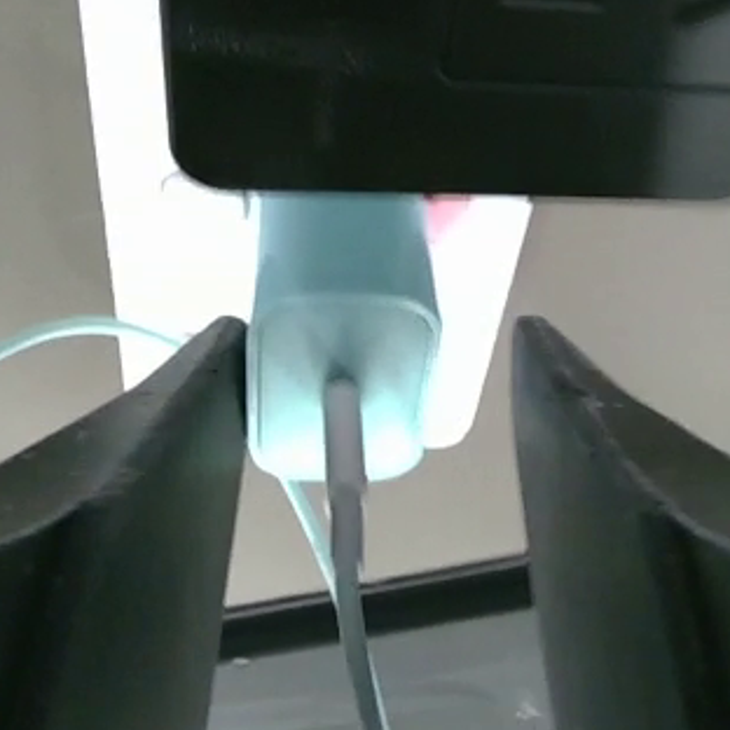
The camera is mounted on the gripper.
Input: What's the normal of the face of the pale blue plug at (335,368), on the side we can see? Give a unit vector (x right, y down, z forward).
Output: x=-0.03, y=0.60, z=-0.80
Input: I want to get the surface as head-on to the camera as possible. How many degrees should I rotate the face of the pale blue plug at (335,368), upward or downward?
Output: turn it up by 37°
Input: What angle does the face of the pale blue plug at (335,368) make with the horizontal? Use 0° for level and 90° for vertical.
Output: 14°
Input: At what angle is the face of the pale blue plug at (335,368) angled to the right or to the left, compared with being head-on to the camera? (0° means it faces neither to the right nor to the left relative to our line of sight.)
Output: left by 4°
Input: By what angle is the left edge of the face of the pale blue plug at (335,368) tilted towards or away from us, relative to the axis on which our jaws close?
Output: 0°
